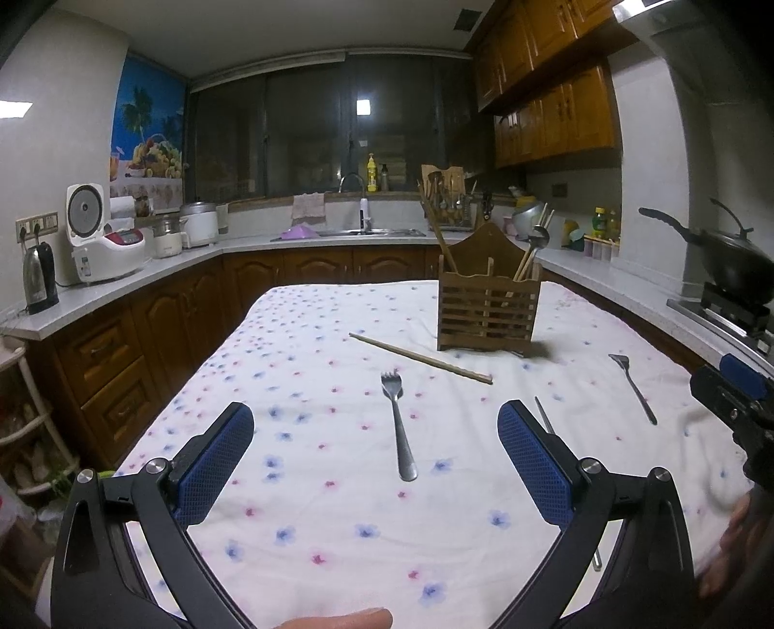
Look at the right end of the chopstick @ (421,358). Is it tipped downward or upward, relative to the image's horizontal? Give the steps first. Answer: Ends: right (493,382); left (349,333)
Result: Down.
